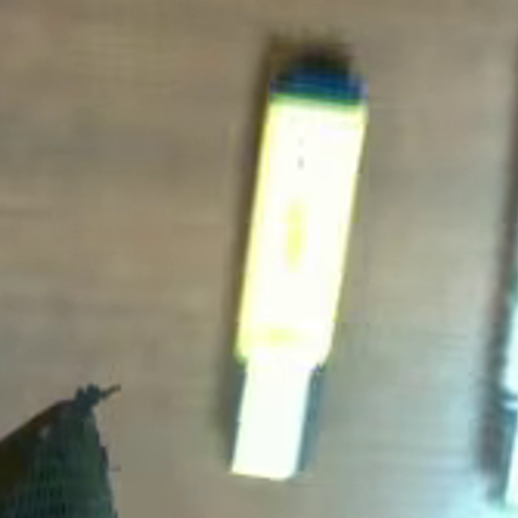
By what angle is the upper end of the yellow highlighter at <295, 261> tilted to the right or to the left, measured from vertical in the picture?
to the right by 7°
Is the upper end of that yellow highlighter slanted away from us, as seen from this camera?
no
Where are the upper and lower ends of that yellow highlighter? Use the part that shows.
<321, 60> and <267, 477>
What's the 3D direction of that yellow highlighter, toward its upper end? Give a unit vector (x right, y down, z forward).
x=0.10, y=-0.93, z=-0.35
